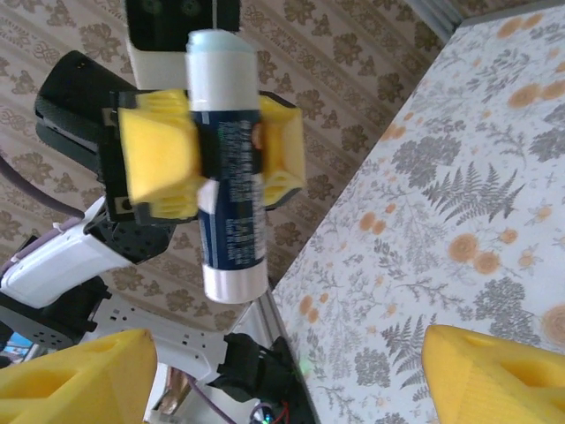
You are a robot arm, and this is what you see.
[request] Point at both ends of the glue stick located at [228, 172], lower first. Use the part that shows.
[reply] [234, 303] and [223, 30]
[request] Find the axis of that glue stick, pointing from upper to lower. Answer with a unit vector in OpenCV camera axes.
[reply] x=0.01, y=0.98, z=0.22
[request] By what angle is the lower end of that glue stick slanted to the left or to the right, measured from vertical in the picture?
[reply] To the right by 2 degrees.
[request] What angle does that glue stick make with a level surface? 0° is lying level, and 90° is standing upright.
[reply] 33 degrees.
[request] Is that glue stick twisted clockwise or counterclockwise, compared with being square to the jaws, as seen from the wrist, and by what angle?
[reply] 0 degrees.
